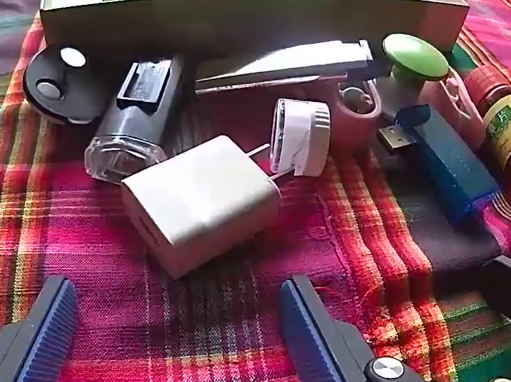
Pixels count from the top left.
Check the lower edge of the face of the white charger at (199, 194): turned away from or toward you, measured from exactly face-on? toward me
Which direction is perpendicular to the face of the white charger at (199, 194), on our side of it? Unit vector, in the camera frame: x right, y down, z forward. (0.17, -0.62, -0.77)
